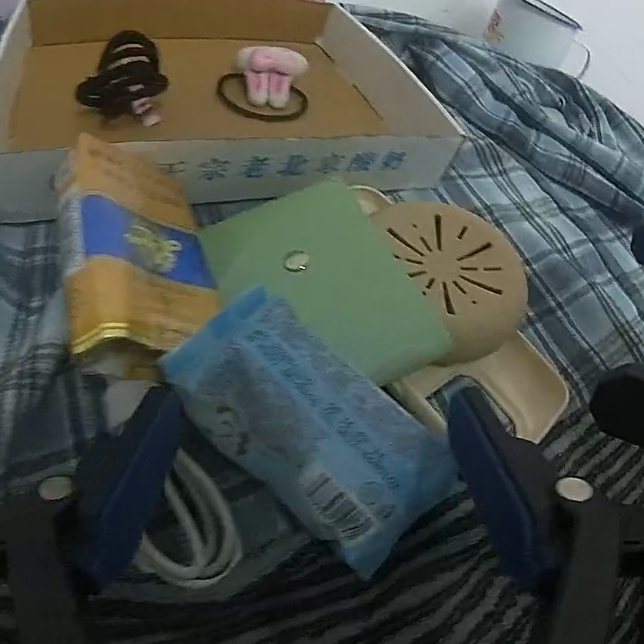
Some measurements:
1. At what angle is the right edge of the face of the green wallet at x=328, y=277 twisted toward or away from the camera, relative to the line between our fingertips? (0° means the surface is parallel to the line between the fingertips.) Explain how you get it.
Normal (right, down, forward): [-0.10, -0.52, -0.85]
Line between the fingertips: [1.00, 0.00, 0.03]
Result: Toward the camera by 7°.
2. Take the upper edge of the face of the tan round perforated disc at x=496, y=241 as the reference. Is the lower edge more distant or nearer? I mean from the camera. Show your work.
Normal (right, down, forward): [0.08, -0.53, -0.84]
Result: Nearer.
